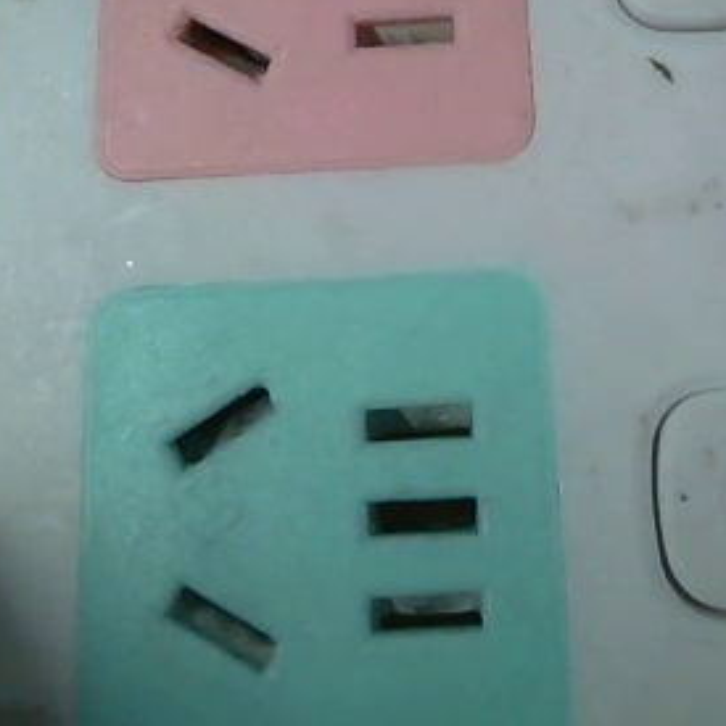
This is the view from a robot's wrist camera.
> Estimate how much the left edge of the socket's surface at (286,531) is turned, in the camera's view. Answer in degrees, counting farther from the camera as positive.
13
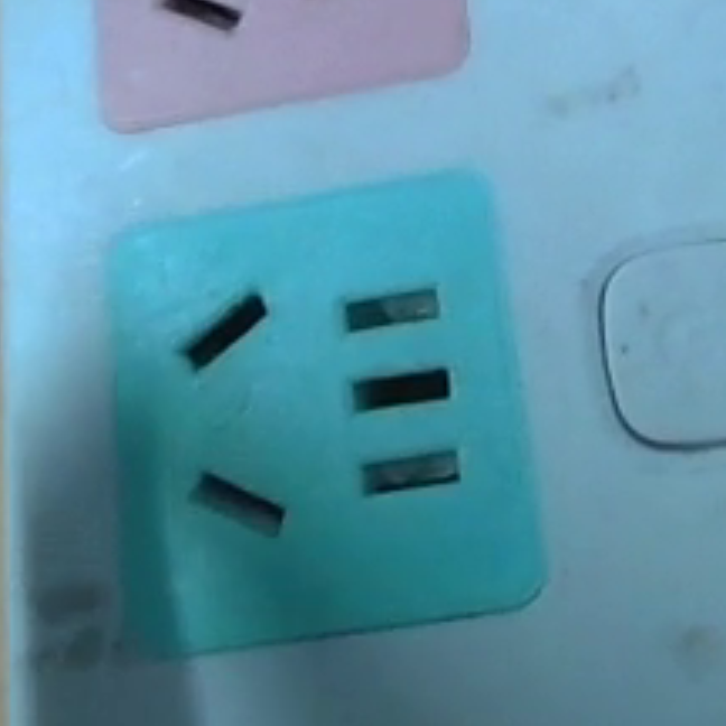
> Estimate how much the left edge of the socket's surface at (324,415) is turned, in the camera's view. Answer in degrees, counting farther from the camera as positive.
18
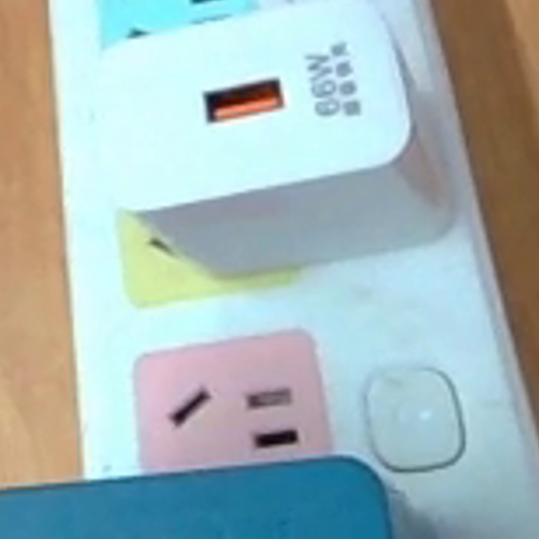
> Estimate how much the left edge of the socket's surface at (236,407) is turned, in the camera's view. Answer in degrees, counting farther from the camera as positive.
13
